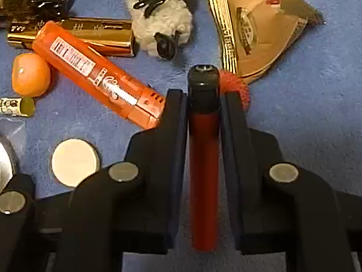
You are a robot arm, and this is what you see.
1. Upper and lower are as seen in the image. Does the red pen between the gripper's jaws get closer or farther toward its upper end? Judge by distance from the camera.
closer
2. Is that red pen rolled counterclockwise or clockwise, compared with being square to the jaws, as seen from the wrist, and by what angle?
0 deg
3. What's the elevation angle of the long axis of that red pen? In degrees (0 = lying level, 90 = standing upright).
41 deg
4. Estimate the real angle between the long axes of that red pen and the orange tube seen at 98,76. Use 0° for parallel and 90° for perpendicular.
61 deg
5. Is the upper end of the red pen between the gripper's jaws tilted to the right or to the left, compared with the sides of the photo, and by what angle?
to the right by 1 deg
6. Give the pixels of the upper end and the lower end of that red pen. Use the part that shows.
205,65 and 203,251
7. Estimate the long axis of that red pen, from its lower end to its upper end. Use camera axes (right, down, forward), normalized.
(-0.01, -0.90, -0.44)
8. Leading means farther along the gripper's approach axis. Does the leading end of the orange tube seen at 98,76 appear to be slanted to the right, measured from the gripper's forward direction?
nope
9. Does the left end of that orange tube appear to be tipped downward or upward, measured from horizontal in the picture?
upward
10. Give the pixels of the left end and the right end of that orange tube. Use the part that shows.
40,30 and 159,120
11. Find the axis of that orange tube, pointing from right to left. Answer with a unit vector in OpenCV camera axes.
(-0.83, -0.56, 0.05)
